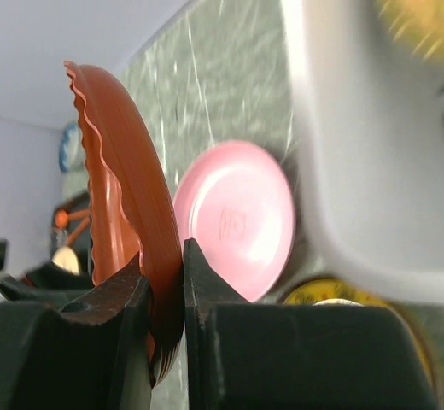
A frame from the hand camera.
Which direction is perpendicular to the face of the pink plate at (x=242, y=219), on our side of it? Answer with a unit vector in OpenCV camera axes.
[-0.70, -0.11, -0.70]

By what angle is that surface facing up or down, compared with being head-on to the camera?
6° up

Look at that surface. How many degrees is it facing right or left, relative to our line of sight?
42° left

